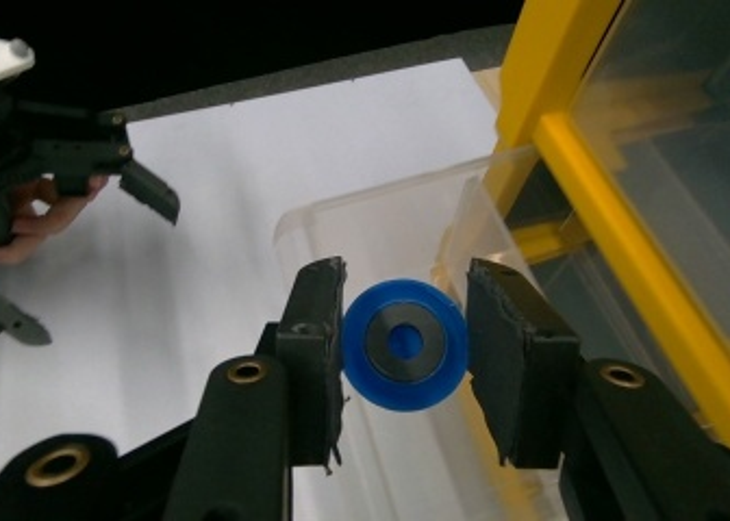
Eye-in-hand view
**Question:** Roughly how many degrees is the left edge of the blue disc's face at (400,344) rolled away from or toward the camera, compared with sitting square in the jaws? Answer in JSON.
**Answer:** {"direction": "away", "degrees": 6}

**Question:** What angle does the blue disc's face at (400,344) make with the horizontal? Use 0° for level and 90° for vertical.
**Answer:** 18°.

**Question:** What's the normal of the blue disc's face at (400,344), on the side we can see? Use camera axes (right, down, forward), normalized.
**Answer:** (-0.08, -0.21, -0.97)

